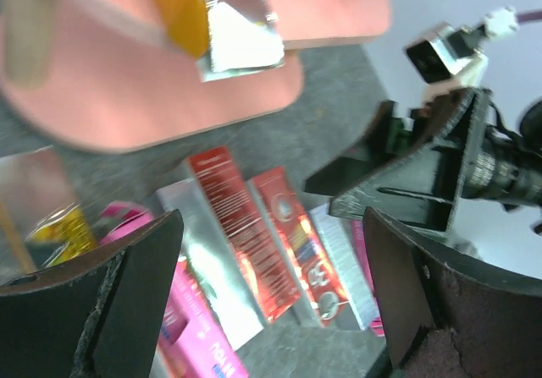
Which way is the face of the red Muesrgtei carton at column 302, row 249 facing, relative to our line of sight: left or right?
Right.
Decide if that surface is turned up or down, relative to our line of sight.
Up.
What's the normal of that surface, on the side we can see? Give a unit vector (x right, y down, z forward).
x=0.61, y=-0.28, z=-0.74
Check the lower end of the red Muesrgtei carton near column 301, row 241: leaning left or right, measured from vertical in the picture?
Right.
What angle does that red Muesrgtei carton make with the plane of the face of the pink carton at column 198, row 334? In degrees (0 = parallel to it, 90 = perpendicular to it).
2 deg.
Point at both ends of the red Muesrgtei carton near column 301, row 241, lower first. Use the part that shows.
column 338, row 318 and column 266, row 171
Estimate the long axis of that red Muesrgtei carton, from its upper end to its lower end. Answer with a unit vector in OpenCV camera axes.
x=0.44, y=0.90, z=0.03
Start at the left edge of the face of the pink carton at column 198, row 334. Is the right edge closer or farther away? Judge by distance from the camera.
Farther away.
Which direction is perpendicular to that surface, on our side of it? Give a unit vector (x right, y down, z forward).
x=0.57, y=-0.30, z=-0.76
